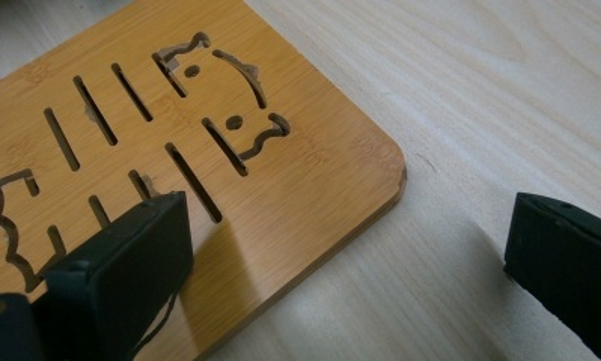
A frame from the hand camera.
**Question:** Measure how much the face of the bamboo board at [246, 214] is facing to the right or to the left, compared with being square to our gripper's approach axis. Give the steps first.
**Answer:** Normal (right, down, forward): (-0.14, -0.37, -0.92)
Fingers: (0.05, -0.30, 0.95)
Result: left by 7 degrees

